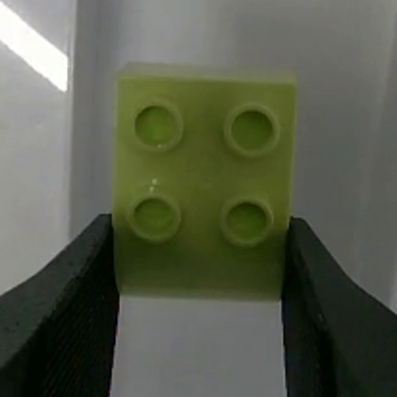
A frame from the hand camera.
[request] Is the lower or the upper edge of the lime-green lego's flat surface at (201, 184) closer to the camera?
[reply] upper
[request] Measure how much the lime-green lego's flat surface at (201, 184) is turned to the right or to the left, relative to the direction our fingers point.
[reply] 0°
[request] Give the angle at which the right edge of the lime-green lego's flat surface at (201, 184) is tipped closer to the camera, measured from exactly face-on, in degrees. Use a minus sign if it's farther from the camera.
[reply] 3
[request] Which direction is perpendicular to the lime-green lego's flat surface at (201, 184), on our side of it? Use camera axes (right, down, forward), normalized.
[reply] x=-0.06, y=0.28, z=-0.96
